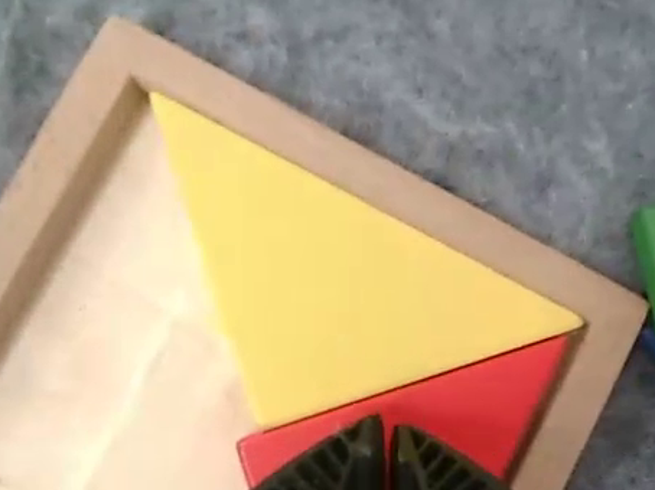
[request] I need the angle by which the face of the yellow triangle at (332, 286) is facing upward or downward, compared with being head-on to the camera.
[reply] Up by 7°
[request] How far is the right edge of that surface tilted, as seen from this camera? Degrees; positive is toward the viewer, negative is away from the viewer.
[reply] 4
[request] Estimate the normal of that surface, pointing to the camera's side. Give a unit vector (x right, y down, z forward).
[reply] (-0.07, -0.17, -0.98)
